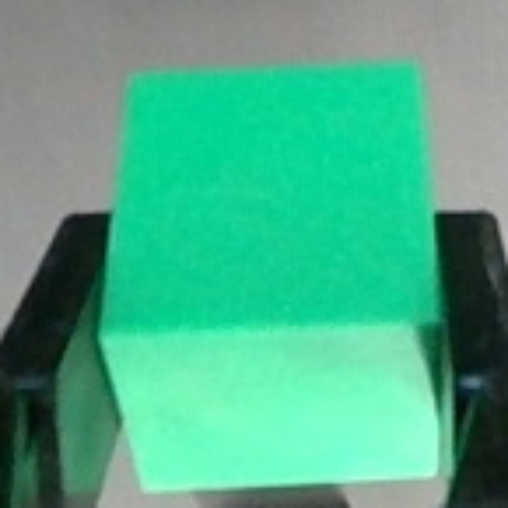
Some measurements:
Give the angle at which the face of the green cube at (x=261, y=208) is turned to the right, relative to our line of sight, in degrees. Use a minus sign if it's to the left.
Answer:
-7
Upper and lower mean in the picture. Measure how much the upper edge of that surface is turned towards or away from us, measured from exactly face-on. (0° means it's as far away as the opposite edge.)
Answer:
away by 36°
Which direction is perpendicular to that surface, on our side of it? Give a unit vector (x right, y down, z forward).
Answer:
[-0.11, -0.56, -0.82]
